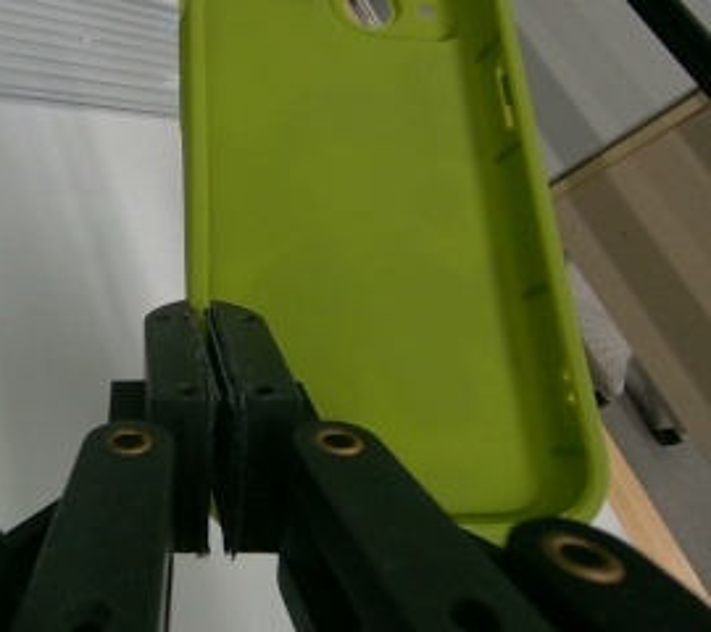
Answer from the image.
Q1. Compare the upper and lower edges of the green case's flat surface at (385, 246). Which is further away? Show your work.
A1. Normal (right, down, forward): [0.37, -0.26, -0.90]
Result: the upper edge

